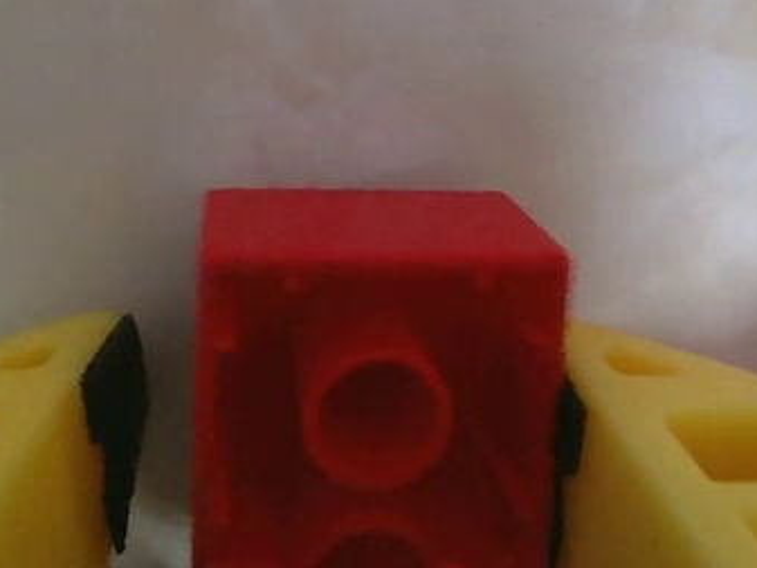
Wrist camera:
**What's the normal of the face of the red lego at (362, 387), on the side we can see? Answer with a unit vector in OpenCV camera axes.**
x=0.15, y=0.33, z=-0.93

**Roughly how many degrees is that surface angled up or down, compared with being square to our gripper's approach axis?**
up by 22 deg

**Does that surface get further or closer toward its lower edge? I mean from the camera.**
further

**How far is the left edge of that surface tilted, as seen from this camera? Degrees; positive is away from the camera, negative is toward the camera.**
-9

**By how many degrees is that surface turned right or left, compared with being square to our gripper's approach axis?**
right by 6 deg

